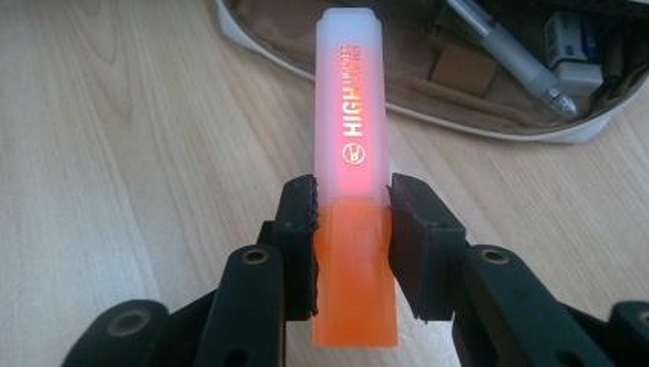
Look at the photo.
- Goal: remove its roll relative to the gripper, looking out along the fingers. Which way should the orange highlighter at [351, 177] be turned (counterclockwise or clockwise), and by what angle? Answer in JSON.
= {"turn": "CW", "degrees": 1}
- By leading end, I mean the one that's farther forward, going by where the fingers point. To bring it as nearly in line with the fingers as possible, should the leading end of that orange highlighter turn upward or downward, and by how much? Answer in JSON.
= {"turn": "down", "degrees": 53}
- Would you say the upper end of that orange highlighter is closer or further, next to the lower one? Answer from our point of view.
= Further.
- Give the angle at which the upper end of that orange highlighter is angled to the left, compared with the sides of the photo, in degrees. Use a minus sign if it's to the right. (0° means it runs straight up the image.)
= 2
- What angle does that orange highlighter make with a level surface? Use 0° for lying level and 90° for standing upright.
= 1 degree.
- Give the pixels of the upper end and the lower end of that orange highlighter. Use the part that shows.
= [344, 7] and [357, 346]
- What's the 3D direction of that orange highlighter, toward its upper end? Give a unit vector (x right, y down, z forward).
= [-0.01, -0.94, 0.33]
